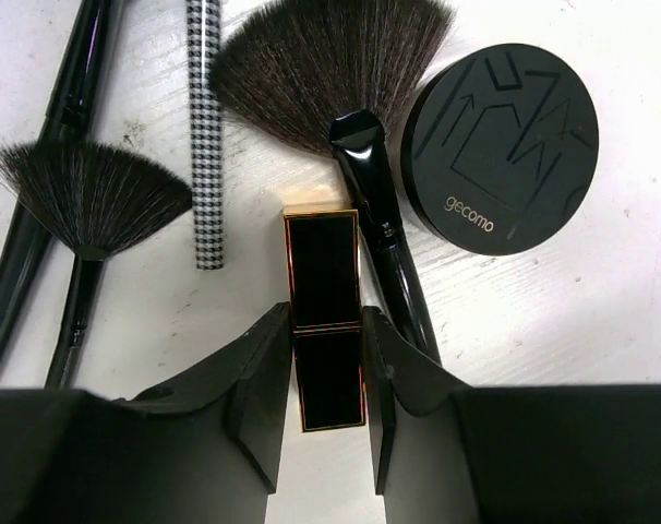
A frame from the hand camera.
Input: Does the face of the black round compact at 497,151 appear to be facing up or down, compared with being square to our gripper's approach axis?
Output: up
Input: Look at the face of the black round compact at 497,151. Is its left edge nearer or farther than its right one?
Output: nearer
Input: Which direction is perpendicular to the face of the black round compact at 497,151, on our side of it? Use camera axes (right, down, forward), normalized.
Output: x=0.13, y=0.22, z=-0.97
